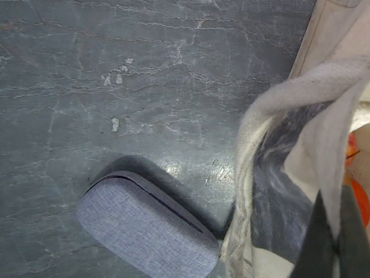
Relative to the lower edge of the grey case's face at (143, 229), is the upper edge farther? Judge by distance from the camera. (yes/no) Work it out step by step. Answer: Normal (right, down, forward): [-0.34, 0.46, -0.82]
Result: no
